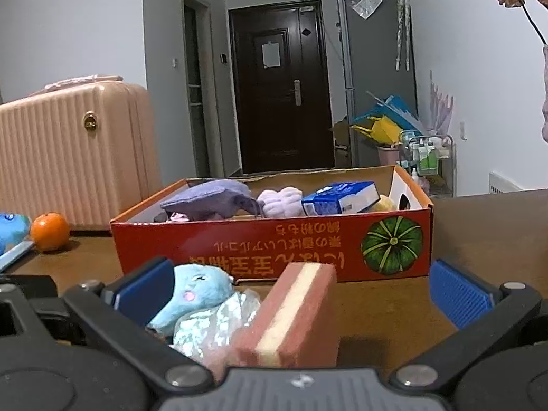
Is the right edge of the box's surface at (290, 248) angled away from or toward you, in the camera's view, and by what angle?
Toward by 7 deg
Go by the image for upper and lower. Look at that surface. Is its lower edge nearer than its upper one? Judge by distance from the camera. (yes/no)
No
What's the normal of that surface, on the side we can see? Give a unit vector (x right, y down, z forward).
[-0.15, 0.32, -0.94]
